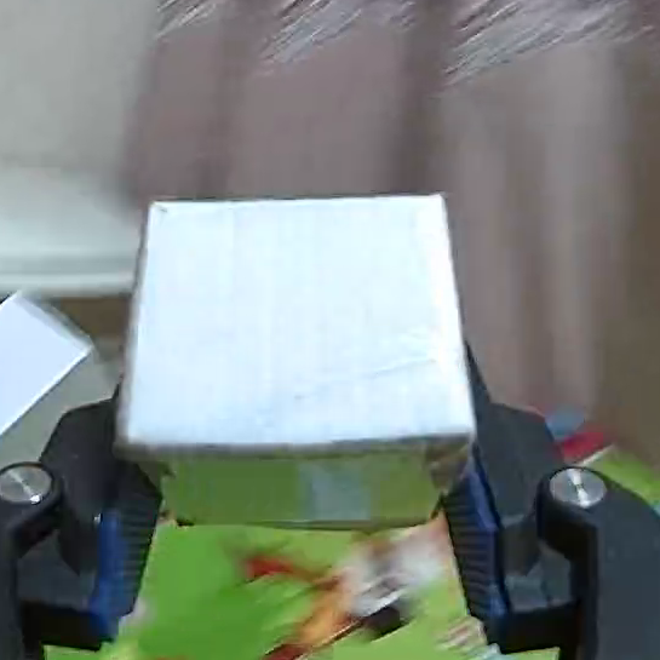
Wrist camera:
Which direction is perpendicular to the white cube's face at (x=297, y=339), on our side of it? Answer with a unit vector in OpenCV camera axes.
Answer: x=-0.04, y=-0.43, z=-0.90
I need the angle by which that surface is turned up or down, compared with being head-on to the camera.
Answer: 25° up
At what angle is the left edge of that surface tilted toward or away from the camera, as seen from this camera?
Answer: 5° away
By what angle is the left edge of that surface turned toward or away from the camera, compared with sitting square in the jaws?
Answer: 4° away
